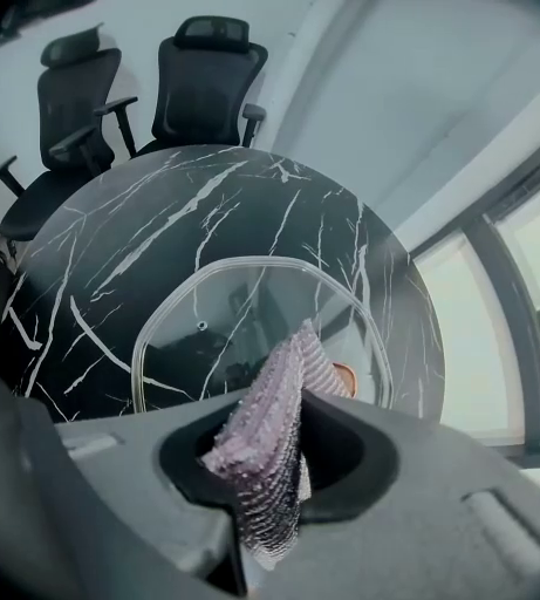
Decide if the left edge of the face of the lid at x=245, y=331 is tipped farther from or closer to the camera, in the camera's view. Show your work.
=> Normal (right, down, forward): [0.27, -0.40, -0.88]
Result: closer
